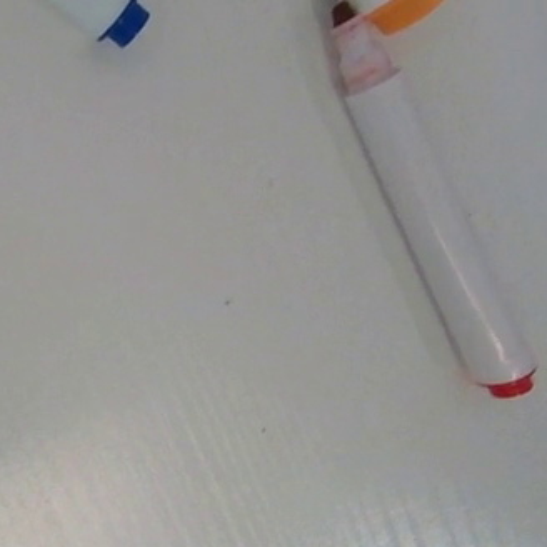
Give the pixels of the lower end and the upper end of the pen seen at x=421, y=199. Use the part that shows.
x=509, y=398 and x=336, y=5
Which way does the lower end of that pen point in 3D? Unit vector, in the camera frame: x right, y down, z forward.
[0.40, 0.83, 0.38]
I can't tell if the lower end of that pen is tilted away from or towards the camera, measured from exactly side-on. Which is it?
Away
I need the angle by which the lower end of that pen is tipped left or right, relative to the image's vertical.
24 deg right
